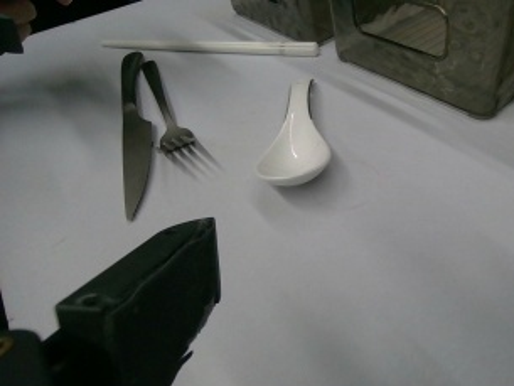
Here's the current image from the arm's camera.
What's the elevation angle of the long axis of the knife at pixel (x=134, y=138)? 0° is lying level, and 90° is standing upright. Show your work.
Ends: lower (x=141, y=219); upper (x=126, y=51)
Axis, upper to lower (right, down, forward): x=0.25, y=0.64, z=-0.72
Up: x=-0.31, y=-0.67, z=-0.67
Result: 1 degree

